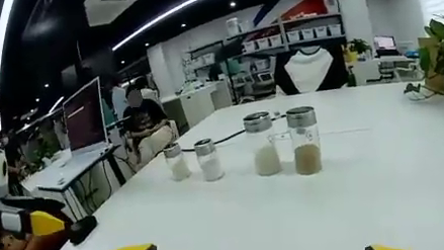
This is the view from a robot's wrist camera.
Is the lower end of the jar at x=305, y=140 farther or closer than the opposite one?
farther
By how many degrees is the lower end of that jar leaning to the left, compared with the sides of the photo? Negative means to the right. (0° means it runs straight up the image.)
-8
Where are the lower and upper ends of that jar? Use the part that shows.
x=310, y=174 and x=300, y=107
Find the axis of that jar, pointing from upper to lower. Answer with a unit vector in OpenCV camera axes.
(0.27, 0.94, 0.21)
